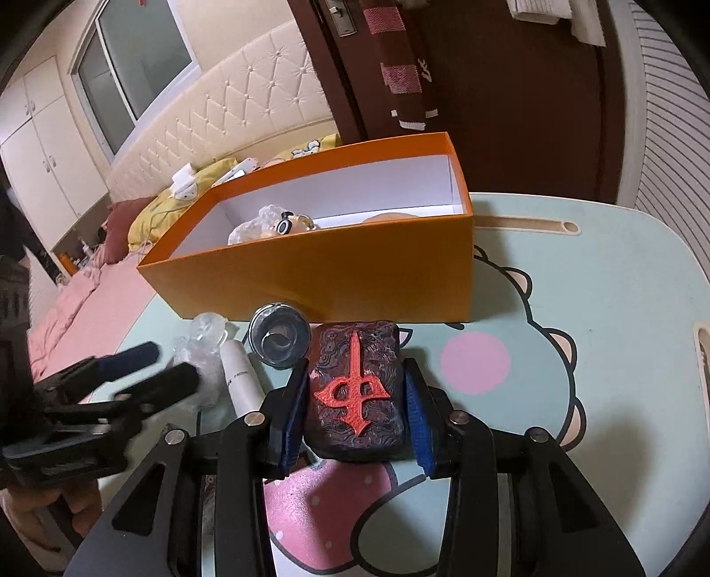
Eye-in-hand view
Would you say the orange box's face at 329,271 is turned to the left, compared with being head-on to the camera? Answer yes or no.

yes

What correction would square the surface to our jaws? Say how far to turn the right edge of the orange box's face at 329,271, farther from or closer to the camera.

turn it 12 degrees farther from the camera

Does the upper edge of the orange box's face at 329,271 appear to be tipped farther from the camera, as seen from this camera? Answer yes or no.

no

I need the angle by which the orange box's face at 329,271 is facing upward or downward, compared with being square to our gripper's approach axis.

37 degrees down

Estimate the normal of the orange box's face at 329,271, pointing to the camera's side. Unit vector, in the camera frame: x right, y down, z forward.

[-0.21, 0.74, -0.64]

